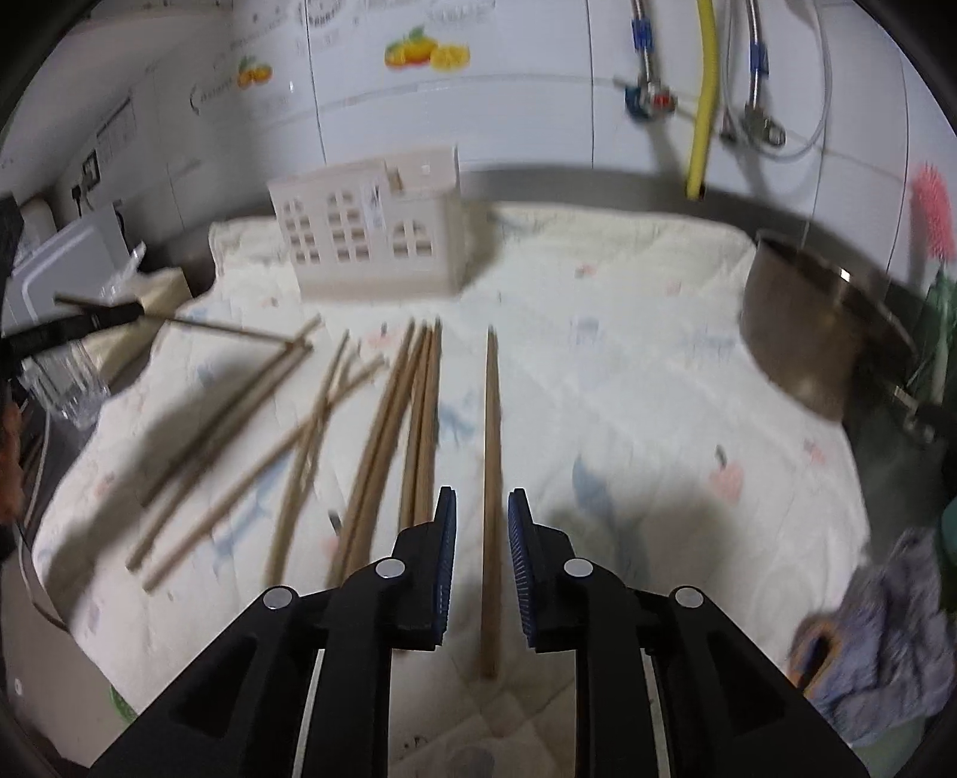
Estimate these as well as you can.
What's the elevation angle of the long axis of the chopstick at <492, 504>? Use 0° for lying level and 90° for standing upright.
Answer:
0°
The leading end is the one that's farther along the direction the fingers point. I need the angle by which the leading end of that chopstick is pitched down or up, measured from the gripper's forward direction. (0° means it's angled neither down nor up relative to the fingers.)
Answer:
up by 29°
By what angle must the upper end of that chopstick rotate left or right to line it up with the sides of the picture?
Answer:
0°
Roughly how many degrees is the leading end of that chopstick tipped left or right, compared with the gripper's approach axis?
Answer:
right by 2°
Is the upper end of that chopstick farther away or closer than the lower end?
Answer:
farther away
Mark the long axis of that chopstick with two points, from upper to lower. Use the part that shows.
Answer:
<492, 328> and <489, 678>
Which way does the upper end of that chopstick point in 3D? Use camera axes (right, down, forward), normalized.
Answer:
[0.03, -0.66, 0.75]
